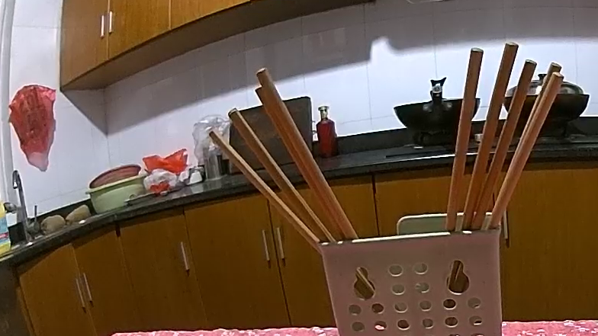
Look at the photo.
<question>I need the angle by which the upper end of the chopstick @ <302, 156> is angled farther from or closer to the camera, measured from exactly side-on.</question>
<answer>13° closer to the camera</answer>
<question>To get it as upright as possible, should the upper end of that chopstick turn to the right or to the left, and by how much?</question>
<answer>turn it 23° to the right</answer>
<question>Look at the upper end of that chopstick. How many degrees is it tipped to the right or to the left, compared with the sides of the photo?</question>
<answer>30° to the left</answer>
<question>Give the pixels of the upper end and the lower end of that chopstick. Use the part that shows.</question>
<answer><256, 72> and <352, 240></answer>
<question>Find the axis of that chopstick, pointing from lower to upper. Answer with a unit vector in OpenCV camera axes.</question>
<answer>x=-0.51, y=-0.83, z=-0.23</answer>
